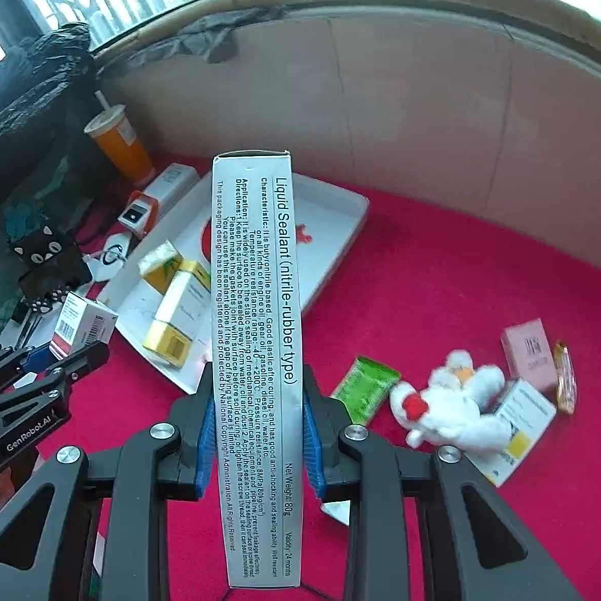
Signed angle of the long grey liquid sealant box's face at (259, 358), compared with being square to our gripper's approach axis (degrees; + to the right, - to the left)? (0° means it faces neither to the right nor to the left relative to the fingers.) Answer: -2
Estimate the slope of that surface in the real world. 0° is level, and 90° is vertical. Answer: 28 deg
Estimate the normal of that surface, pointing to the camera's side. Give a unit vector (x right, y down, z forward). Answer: x=0.11, y=-0.10, z=-0.99
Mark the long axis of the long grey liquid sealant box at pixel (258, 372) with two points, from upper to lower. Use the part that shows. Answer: (252, 151) and (264, 588)
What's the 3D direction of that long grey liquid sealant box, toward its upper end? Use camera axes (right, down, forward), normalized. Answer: x=-0.04, y=-0.99, z=0.10
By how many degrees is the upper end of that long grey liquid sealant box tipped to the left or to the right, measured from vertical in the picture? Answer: 2 deg left
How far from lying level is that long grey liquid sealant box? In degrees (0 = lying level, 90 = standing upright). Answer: 23 deg
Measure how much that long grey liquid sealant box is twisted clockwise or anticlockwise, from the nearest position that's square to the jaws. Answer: 2 deg anticlockwise
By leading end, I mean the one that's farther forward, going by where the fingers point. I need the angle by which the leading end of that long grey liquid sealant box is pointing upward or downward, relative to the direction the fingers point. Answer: 67 deg up
